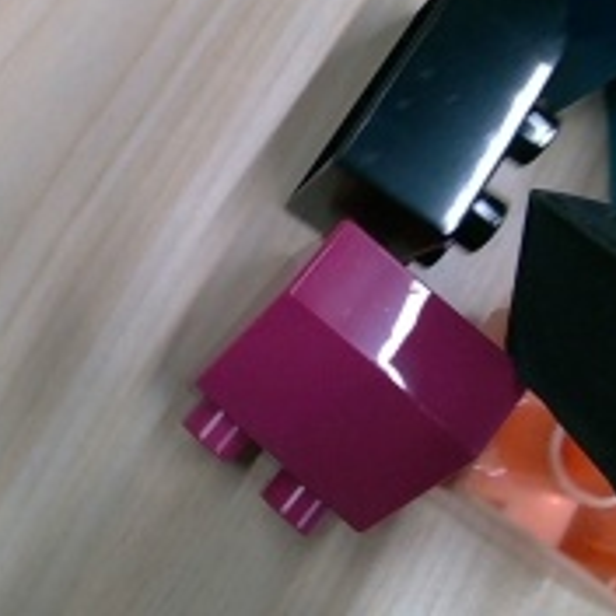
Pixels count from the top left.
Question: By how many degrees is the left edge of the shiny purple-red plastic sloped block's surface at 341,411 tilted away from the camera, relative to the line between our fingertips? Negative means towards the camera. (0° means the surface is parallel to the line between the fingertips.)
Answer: 21

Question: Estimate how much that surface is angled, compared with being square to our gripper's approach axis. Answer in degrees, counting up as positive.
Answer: -5

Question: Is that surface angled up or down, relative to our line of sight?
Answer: Down

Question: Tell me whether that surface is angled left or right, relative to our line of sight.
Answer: Left

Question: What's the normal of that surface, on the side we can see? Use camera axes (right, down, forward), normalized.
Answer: x=-0.19, y=0.49, z=-0.85

